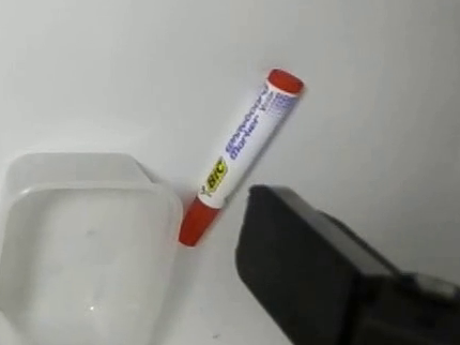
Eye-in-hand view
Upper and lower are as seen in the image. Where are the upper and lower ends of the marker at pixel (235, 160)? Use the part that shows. (291, 74) and (181, 242)
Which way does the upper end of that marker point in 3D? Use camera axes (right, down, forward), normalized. [0.48, -0.78, -0.40]
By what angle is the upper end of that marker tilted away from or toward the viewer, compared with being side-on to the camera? Toward by 23 degrees
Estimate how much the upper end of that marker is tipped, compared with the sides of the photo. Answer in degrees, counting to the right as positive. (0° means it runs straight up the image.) 33
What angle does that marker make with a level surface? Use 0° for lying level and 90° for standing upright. 0 degrees
